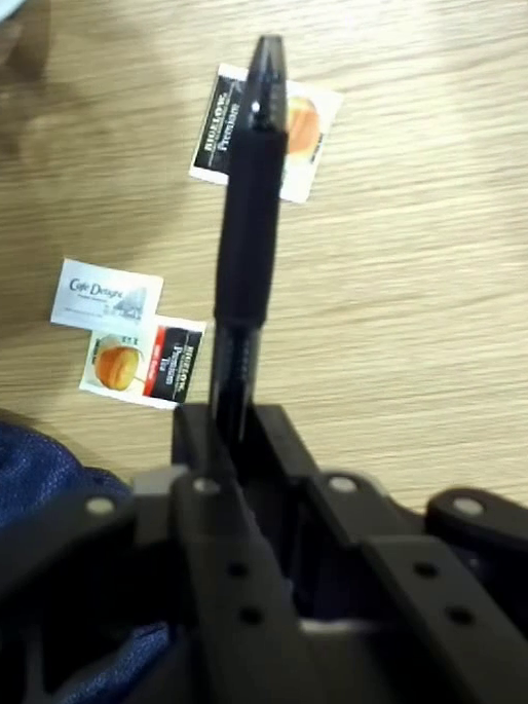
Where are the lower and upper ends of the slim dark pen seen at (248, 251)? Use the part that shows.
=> (229, 448) and (269, 36)
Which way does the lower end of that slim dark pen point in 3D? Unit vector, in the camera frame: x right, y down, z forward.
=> (-0.10, 0.93, 0.36)
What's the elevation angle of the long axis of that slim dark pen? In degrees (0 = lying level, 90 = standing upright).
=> 0°
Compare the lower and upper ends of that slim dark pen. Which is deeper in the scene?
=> Lower
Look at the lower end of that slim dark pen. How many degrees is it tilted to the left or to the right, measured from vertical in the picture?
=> Left by 6°
